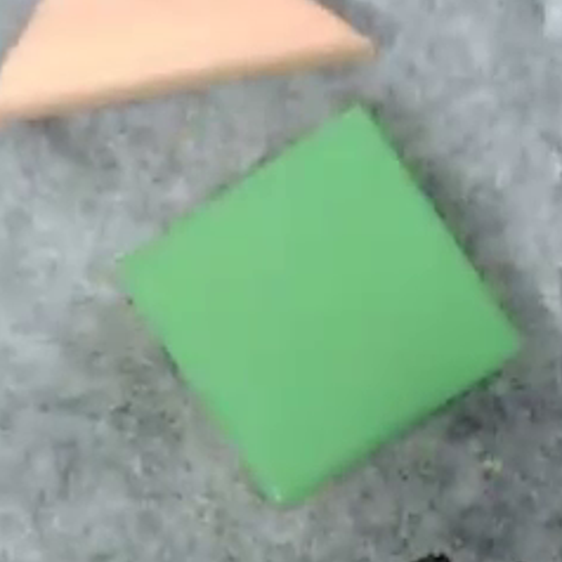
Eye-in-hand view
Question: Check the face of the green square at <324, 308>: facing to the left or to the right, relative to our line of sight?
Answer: left

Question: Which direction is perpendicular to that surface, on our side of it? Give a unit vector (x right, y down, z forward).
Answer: x=-0.20, y=-0.13, z=-0.97

